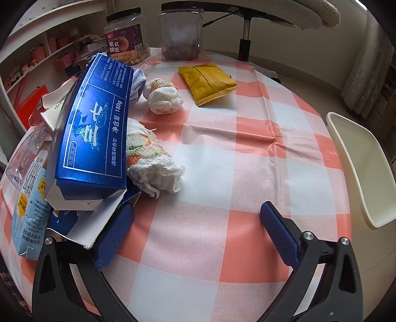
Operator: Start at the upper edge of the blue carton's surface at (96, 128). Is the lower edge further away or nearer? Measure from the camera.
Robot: Nearer.
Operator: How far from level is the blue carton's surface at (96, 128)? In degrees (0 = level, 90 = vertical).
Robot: 54 degrees.
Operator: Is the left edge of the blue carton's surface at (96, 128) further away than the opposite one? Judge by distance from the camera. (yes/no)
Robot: No.
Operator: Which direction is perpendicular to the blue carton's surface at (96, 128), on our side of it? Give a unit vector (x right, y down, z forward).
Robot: [0.80, -0.36, -0.48]
